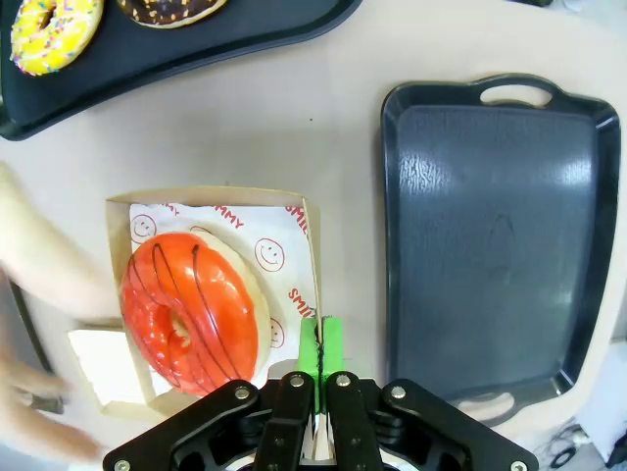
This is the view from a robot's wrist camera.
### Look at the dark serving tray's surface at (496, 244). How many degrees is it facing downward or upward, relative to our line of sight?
Downward by 20 degrees.

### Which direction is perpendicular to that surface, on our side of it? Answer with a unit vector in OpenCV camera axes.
x=-0.01, y=0.29, z=-0.96

